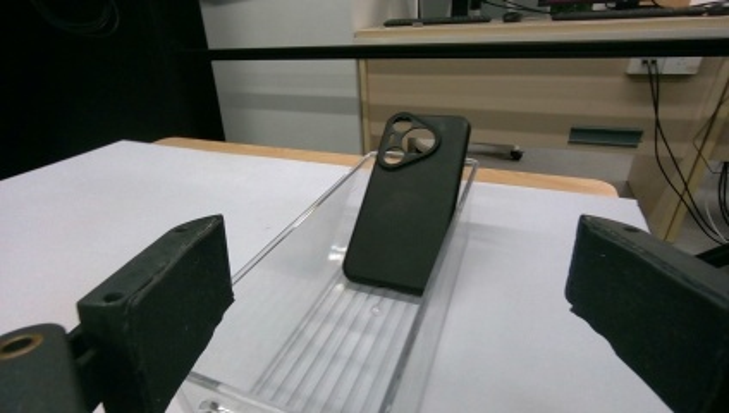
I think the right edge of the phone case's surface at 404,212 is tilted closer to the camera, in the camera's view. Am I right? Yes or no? yes
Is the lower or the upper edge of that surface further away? upper
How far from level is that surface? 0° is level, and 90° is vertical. 37°
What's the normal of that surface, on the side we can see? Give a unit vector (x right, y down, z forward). [-0.25, -0.45, -0.86]
